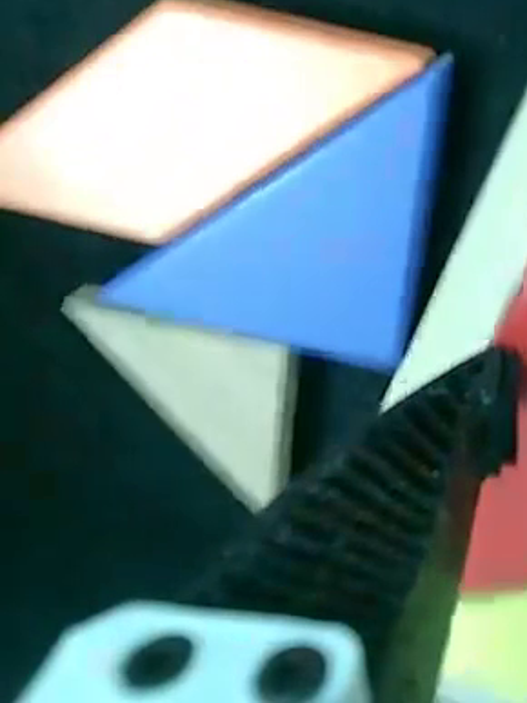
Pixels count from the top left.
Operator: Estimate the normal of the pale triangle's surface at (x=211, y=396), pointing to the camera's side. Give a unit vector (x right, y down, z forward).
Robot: (-0.37, 0.48, -0.80)
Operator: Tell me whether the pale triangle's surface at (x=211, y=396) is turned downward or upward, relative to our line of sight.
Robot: down
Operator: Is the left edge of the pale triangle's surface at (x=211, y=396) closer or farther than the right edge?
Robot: farther
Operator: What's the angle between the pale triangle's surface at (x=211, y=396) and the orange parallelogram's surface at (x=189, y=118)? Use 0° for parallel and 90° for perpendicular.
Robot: 3 degrees
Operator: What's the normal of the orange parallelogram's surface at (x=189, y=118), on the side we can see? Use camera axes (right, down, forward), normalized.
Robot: (-0.35, 0.52, -0.78)
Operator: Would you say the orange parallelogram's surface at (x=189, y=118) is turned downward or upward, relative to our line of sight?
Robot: down
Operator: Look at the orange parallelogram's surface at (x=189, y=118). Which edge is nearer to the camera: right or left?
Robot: right
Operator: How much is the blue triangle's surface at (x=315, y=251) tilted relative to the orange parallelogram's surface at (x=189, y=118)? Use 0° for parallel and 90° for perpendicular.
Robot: 1 degree
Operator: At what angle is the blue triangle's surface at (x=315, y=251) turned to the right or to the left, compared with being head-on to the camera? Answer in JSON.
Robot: {"direction": "left", "degrees": 20}
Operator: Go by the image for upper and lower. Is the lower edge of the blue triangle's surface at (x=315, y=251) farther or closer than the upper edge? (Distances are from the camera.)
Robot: farther
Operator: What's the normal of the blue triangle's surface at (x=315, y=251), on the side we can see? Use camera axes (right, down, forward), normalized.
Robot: (-0.35, 0.51, -0.78)
